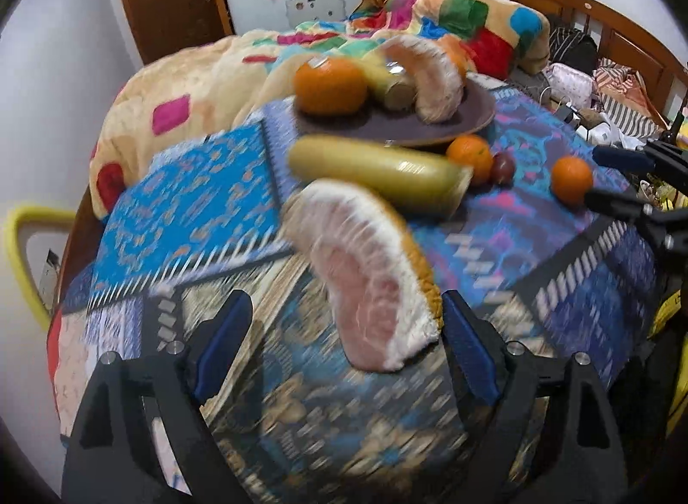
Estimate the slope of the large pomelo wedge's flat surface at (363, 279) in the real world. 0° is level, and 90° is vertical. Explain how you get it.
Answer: Normal (right, down, forward): x=-0.56, y=-0.11, z=-0.82
Up: x=-0.13, y=-0.55, z=-0.83
Result: 36 degrees
